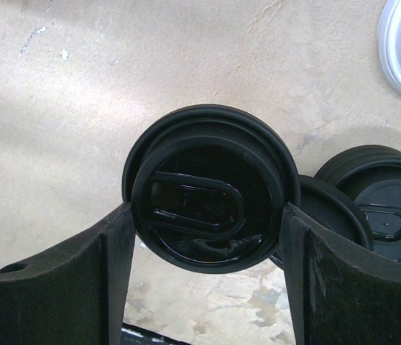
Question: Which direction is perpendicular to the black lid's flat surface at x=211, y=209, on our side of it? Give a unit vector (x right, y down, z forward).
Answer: [-0.17, 0.25, -0.95]

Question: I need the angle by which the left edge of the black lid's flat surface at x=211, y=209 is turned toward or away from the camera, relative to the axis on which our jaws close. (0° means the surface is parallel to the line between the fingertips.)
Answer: 8 deg away from the camera

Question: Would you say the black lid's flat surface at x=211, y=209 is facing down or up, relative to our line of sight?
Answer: down

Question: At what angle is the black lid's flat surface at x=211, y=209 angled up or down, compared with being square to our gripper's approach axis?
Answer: 36 deg up

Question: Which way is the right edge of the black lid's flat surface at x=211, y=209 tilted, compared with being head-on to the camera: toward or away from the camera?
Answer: toward the camera

